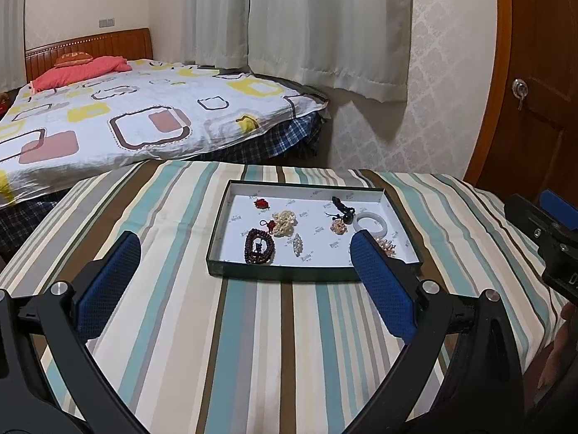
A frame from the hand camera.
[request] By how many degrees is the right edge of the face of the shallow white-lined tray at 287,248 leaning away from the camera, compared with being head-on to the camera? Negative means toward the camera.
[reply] 9
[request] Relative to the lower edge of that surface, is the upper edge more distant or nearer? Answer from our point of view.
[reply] More distant.
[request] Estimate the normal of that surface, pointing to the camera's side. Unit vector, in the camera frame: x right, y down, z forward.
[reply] [0.12, -0.76, -0.64]
